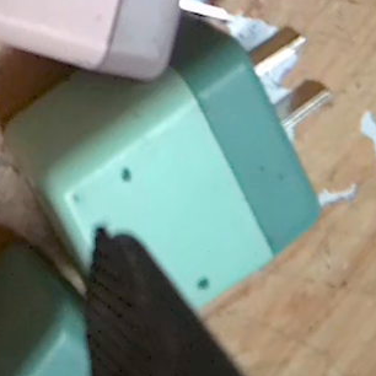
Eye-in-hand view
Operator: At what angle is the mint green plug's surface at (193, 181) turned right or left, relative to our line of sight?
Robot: 32 degrees right
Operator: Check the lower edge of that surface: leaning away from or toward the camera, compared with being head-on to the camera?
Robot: away from the camera
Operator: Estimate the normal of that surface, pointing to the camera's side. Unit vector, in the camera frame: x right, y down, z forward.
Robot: x=0.48, y=0.38, z=-0.79
